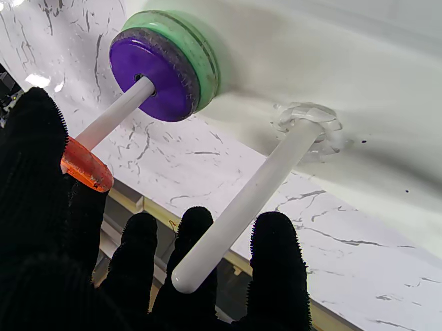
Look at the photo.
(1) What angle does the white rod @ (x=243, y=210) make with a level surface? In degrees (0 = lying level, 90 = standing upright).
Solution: 89 degrees
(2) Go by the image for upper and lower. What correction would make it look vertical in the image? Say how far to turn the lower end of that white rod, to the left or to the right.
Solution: Turn it 40 degrees to the right
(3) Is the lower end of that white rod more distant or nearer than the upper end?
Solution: Nearer
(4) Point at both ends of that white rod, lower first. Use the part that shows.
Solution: (x=177, y=289) and (x=315, y=122)
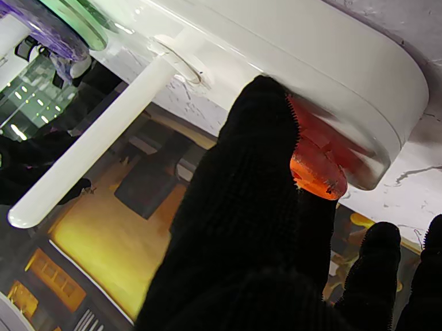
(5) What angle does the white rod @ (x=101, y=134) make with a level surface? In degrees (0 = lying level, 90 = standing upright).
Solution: 88 degrees
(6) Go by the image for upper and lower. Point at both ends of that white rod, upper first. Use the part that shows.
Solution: (x=171, y=59) and (x=18, y=227)
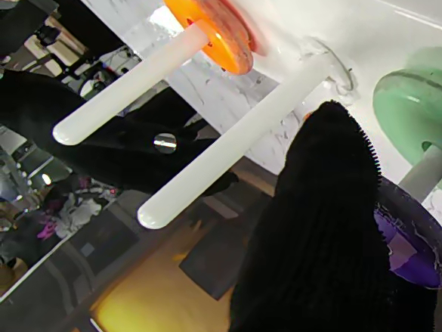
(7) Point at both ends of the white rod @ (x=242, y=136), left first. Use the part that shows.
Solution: (x=143, y=225) and (x=329, y=58)
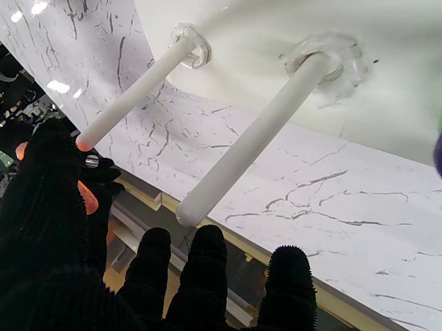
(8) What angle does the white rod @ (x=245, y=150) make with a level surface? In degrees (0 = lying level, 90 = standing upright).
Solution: 87 degrees
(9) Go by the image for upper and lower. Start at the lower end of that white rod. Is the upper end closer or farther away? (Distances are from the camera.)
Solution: Farther away
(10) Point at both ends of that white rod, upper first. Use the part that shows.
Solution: (x=328, y=55) and (x=180, y=223)
